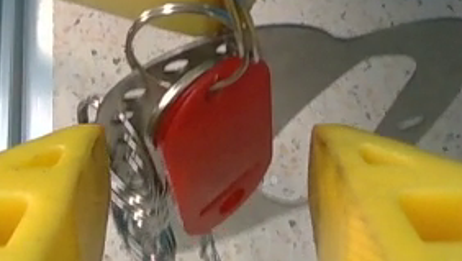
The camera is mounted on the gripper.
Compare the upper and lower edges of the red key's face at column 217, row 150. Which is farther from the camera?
The lower edge.
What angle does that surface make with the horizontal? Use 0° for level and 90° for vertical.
78°.
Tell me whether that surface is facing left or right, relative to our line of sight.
Right.
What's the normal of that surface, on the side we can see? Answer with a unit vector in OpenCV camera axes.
(0.52, 0.70, -0.48)
